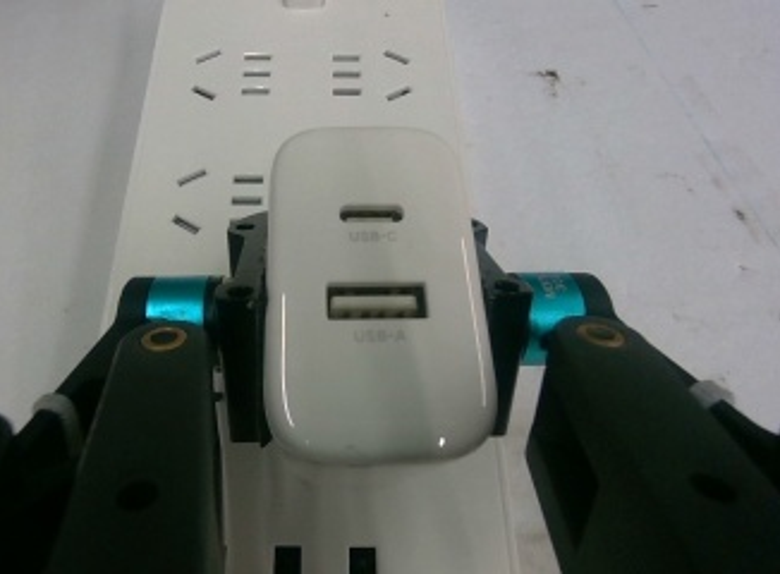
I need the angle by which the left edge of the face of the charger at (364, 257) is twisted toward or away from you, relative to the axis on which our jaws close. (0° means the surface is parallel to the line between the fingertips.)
away by 1°
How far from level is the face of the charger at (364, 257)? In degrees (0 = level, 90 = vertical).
1°
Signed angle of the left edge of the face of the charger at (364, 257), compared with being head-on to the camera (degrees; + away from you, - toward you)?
-5
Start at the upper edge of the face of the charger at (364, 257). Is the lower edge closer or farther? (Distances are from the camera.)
closer
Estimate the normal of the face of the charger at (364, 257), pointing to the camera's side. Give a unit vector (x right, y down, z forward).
[0.12, -0.43, -0.89]
